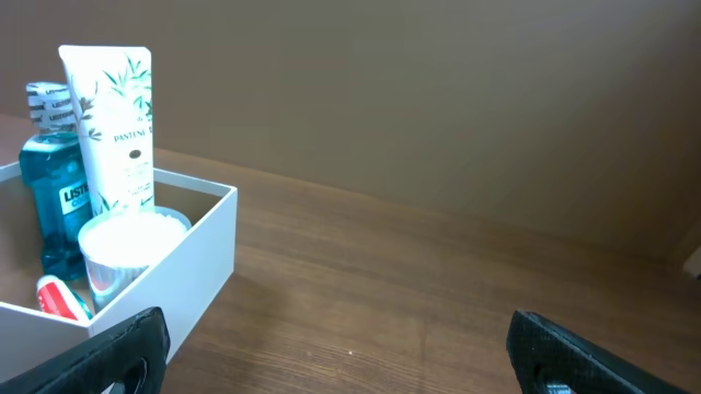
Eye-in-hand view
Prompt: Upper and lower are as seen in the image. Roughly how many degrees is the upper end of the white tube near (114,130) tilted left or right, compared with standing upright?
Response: 2° left.

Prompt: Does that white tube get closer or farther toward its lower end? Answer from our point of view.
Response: Farther.

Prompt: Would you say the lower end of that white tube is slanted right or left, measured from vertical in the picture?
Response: Right.

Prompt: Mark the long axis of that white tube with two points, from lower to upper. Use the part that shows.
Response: (125,210) and (101,43)

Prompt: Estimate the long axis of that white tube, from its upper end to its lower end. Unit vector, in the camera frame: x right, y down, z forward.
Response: (-0.10, 0.92, 0.37)

